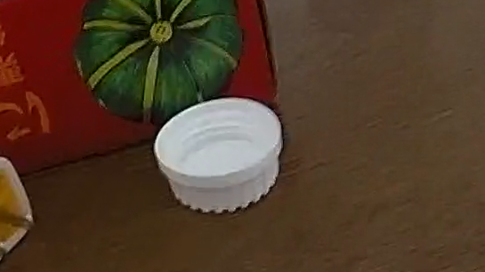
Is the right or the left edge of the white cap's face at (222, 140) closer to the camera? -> right
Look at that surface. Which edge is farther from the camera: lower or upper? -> upper
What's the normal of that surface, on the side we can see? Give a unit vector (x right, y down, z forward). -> [-0.14, -0.78, -0.61]
